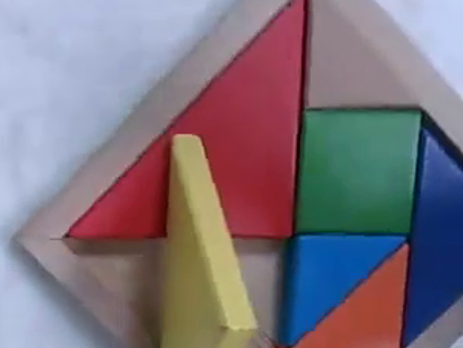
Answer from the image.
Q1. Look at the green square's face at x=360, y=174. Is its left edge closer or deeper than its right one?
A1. closer

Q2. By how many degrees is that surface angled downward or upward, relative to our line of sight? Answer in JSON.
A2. {"direction": "up", "degrees": 2}

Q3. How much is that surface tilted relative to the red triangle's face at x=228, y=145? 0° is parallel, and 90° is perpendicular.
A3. 1 deg

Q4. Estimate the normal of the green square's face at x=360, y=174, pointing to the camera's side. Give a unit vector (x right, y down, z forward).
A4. x=0.32, y=-0.05, z=-0.95

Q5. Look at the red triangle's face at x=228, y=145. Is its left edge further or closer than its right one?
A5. closer

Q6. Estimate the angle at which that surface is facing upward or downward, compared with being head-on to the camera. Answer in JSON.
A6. {"direction": "up", "degrees": 5}

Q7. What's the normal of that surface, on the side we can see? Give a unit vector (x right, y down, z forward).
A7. x=0.33, y=-0.05, z=-0.94

